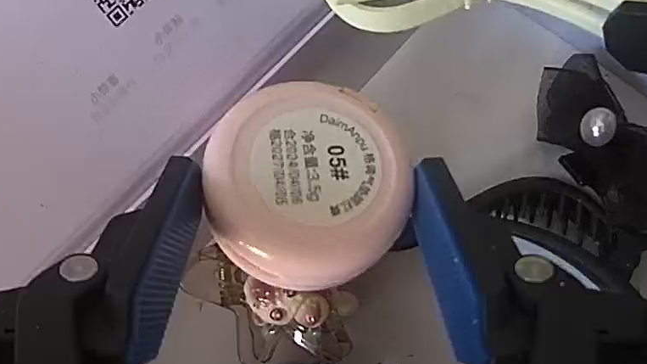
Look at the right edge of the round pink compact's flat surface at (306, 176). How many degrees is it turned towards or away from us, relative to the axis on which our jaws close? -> 6° away from us
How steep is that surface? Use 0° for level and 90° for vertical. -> 15°
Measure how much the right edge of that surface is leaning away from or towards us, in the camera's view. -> 7° away from us
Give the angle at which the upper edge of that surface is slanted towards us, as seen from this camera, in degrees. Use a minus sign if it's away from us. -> -17
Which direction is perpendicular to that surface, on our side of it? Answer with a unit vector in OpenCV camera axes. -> (0.14, -0.28, -0.95)
